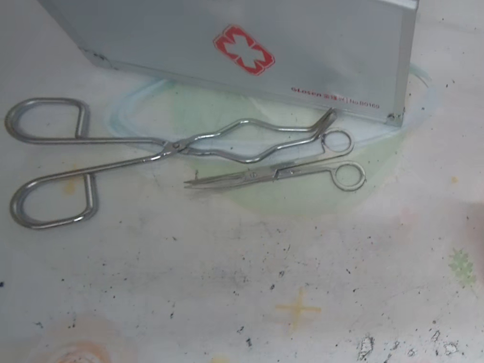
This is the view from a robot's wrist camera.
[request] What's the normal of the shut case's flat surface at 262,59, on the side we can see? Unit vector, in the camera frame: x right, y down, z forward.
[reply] x=-0.24, y=0.88, z=-0.41
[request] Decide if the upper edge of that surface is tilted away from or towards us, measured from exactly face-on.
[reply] Towards us
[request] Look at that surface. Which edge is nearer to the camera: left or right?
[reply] The right edge
